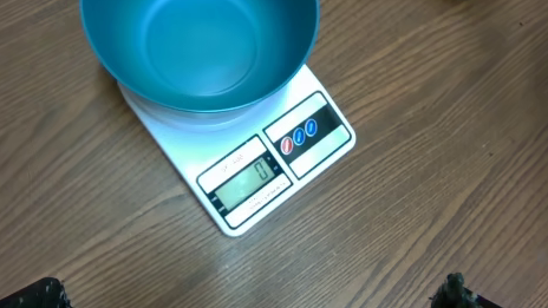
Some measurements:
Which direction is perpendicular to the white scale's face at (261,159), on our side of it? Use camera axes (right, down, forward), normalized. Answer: [0.25, -0.13, -0.96]
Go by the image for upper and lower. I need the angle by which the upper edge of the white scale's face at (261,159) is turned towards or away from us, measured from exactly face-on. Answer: 7° away.
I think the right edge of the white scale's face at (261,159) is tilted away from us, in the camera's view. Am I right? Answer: Yes.
